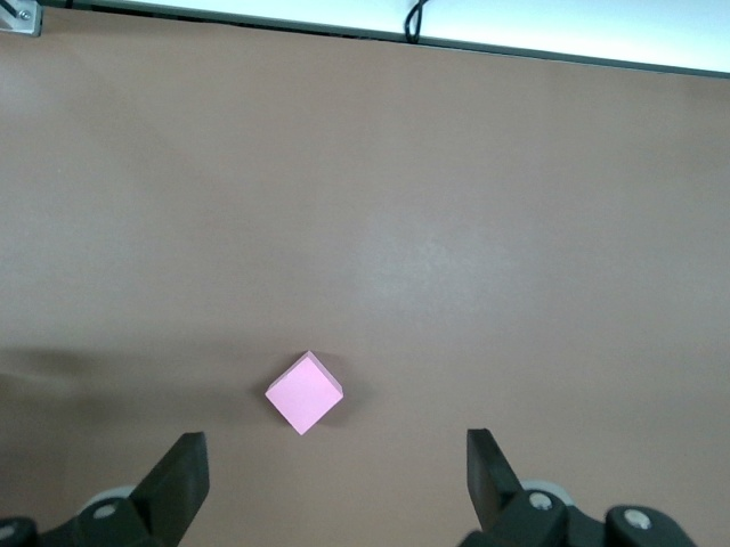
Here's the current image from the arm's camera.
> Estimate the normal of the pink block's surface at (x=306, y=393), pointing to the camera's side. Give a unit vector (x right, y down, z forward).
[0.09, -0.03, -1.00]
